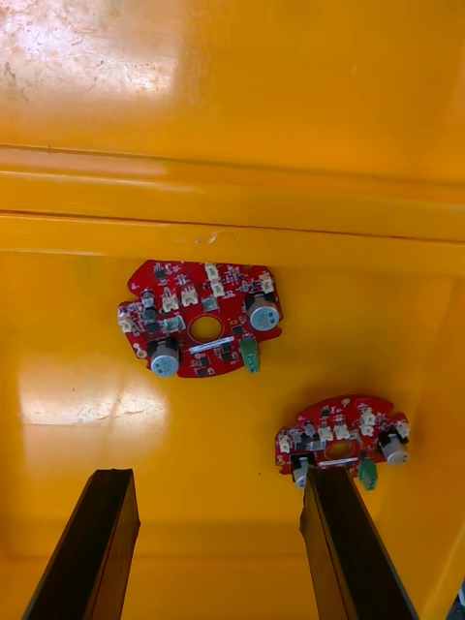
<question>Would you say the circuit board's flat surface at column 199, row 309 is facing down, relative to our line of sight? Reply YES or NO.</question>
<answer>YES</answer>
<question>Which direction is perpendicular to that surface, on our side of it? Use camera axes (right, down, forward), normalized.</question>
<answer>(0.12, 0.53, -0.84)</answer>
